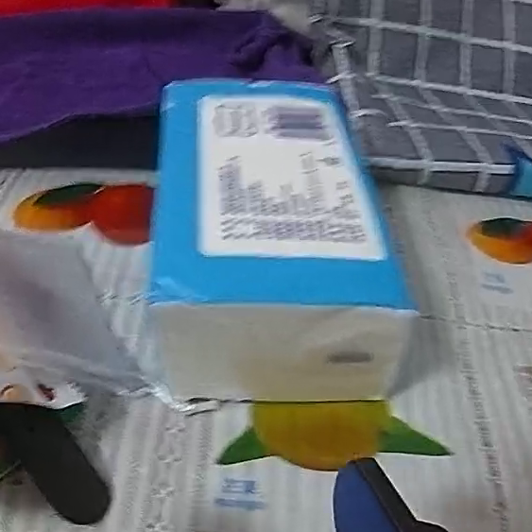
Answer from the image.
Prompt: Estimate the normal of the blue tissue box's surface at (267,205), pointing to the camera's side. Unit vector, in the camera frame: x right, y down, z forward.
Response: (0.08, -0.72, -0.69)

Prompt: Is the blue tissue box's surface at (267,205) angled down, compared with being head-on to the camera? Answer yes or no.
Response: no

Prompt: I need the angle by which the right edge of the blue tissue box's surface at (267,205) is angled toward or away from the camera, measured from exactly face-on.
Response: away by 7°

